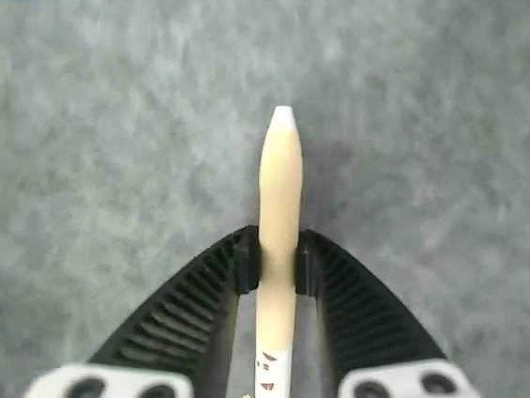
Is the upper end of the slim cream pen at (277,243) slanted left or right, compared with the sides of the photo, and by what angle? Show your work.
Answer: Ends: upper (284,106); lower (270,397)
Result: 3° right.
